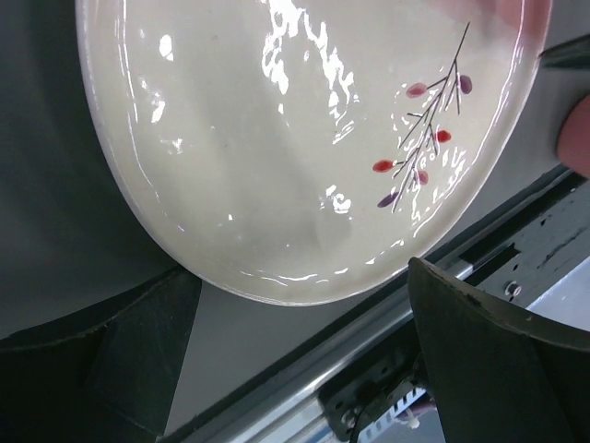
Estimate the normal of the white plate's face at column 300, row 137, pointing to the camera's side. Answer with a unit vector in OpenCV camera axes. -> [0.52, 0.43, -0.74]
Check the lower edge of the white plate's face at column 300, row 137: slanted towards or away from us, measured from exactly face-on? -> away
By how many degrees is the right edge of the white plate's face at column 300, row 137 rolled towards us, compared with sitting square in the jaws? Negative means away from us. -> -33
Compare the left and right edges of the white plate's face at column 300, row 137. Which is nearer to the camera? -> left
